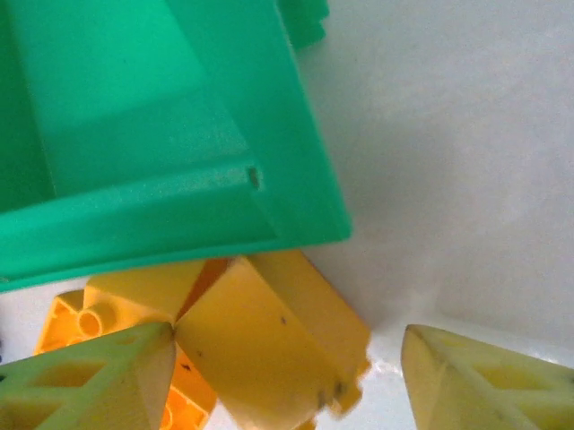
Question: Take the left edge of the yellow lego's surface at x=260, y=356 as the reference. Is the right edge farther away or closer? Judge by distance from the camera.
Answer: closer

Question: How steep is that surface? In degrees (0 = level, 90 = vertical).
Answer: 1 degree

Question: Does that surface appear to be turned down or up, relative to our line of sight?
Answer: down

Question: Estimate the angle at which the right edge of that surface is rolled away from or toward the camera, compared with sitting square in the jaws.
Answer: toward by 15 degrees

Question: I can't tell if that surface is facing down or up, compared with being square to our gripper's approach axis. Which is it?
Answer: up

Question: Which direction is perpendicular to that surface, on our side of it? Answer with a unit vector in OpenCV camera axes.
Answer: [-0.27, 0.13, -0.95]

